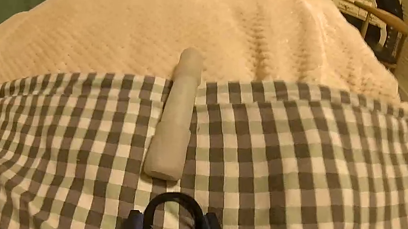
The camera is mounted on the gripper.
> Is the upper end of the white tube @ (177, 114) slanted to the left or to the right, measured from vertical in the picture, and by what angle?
to the right by 15 degrees
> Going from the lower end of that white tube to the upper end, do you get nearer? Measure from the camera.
no
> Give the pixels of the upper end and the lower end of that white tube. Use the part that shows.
(194, 49) and (160, 179)
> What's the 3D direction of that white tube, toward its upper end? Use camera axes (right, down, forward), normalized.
(0.12, -0.74, 0.66)
